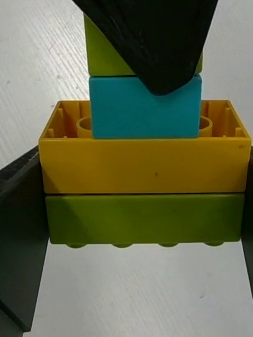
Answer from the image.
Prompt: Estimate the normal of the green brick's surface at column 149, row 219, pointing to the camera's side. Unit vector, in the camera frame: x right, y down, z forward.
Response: (-0.02, 0.56, -0.83)

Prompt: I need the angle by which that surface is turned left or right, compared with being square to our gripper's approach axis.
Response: 2 degrees right.

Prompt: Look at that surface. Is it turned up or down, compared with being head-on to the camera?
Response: Down.

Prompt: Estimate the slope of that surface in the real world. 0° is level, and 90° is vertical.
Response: 45 degrees.

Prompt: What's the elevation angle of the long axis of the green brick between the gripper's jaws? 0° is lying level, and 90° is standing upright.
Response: 13 degrees.

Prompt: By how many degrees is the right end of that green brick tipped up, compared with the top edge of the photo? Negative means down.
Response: 1

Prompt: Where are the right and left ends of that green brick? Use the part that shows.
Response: column 245, row 217 and column 45, row 222

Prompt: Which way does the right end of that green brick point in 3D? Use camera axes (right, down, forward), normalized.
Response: (1.00, -0.02, -0.02)

